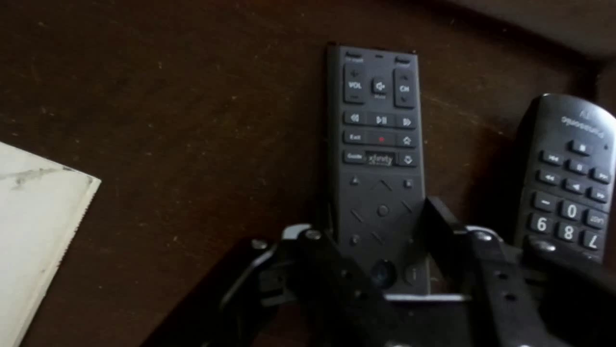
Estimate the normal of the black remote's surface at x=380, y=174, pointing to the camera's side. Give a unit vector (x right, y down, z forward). x=0.14, y=-0.18, z=-0.97
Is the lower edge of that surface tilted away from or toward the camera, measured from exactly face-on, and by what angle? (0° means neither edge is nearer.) 11° toward the camera
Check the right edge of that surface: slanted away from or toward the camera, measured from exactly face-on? away from the camera
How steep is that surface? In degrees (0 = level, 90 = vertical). 5°
